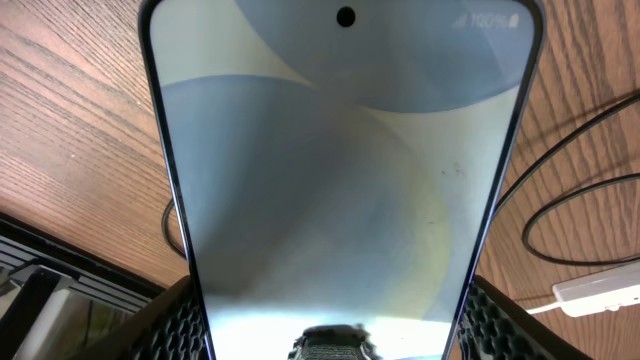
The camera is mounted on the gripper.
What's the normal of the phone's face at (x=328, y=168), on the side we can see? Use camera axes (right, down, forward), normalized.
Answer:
[-0.02, 0.45, -0.89]
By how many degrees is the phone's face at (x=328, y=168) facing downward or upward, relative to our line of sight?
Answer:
24° downward
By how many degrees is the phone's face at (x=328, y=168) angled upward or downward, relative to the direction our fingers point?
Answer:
1° downward
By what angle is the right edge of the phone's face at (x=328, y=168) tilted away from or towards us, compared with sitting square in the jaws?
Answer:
1° towards us
